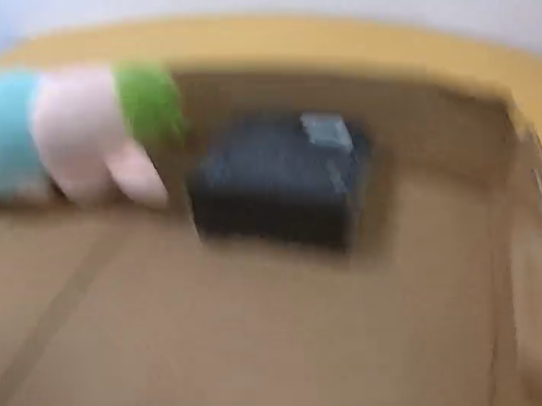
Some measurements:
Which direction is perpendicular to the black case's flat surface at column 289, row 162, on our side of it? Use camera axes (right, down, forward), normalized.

[-0.08, -0.79, -0.60]

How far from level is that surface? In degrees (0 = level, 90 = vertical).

1°.

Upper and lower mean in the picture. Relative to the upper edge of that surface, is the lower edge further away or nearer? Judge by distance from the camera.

Nearer.

